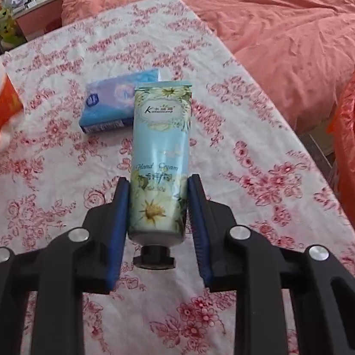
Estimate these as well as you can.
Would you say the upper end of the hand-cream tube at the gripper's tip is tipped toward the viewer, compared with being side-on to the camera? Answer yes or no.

No.

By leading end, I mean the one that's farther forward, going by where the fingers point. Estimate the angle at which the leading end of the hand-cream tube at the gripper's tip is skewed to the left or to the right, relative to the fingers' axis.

4° right.

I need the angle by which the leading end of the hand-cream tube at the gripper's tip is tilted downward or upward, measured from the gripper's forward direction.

33° up.

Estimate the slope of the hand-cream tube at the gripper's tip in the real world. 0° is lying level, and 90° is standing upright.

1°.

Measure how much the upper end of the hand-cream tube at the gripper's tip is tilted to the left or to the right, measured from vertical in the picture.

4° right.

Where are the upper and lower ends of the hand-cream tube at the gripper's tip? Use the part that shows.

(166,79) and (152,269)

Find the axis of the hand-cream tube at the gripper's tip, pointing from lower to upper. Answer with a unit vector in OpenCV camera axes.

(0.02, -0.86, 0.51)

